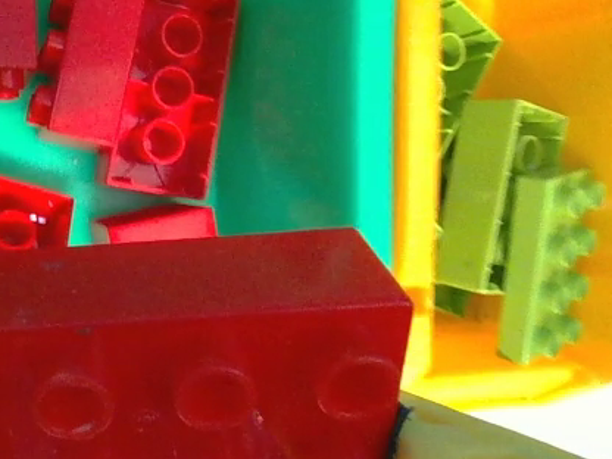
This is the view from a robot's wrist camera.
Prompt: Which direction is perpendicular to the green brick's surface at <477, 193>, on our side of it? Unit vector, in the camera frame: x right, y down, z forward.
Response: (-0.68, -0.09, -0.73)

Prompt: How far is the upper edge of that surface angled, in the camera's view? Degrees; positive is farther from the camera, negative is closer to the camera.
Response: 9

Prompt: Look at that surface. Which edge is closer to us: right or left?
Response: Right.

